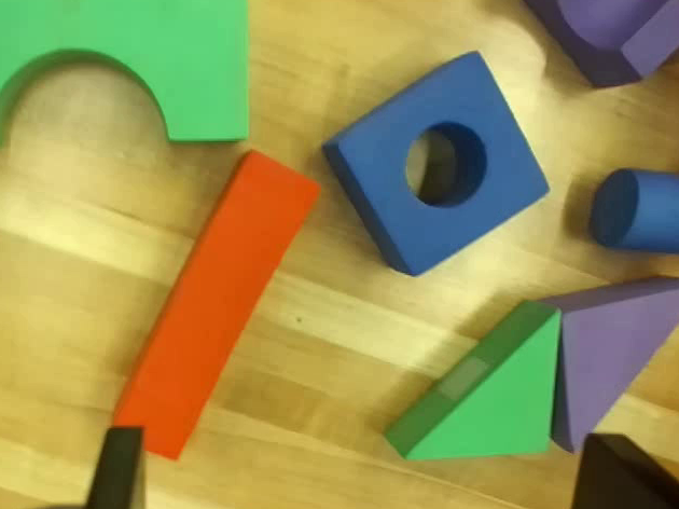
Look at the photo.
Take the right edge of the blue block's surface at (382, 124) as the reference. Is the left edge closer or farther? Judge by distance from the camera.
closer

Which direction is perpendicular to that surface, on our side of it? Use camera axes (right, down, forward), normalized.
[0.22, 0.09, -0.97]

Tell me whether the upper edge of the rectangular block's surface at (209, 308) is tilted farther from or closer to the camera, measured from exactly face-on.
closer

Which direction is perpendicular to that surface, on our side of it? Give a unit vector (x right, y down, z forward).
[0.21, 0.09, -0.97]

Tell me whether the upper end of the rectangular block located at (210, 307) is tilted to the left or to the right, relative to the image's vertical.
right

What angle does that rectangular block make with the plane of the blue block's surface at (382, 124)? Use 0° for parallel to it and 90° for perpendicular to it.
1°

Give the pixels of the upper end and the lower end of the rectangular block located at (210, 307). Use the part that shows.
(282, 165) and (139, 445)

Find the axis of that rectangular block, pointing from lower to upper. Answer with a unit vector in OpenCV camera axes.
[0.47, -0.88, 0.01]

